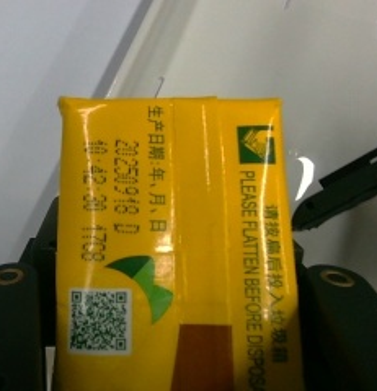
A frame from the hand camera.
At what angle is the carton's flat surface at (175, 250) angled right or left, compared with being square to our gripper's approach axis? 0°
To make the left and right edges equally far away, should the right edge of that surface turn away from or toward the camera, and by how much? turn it 9° toward the camera
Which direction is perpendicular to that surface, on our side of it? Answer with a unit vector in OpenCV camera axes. x=0.18, y=-0.13, z=-0.97
